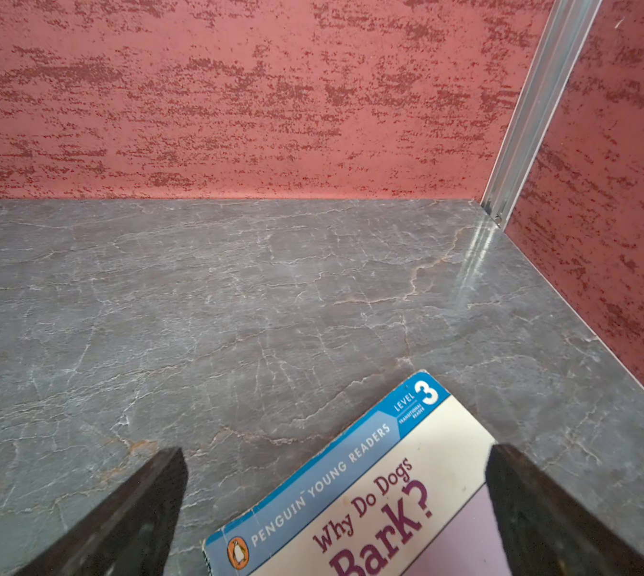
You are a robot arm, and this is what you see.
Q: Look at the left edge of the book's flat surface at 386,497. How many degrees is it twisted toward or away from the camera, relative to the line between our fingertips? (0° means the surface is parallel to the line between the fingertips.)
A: away by 3 deg
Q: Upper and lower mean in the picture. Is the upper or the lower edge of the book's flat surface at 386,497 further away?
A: upper
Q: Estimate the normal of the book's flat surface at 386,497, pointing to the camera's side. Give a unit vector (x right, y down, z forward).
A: [-0.08, -0.65, -0.75]
